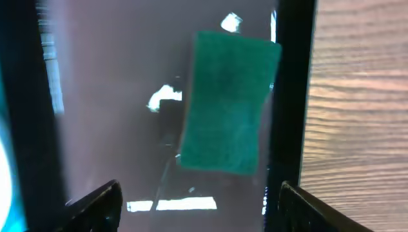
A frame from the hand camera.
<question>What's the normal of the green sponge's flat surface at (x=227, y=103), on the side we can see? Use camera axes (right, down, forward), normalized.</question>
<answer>(0.04, 0.19, -0.98)</answer>
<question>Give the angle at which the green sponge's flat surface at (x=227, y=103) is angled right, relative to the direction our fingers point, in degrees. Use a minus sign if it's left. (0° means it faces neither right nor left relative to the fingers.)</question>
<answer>2</answer>
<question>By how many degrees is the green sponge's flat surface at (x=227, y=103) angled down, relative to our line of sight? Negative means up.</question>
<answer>8</answer>
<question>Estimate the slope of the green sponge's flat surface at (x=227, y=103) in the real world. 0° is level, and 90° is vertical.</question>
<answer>1°.</answer>
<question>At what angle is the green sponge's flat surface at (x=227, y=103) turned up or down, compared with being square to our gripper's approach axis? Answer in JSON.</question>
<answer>{"direction": "up", "degrees": 14}</answer>
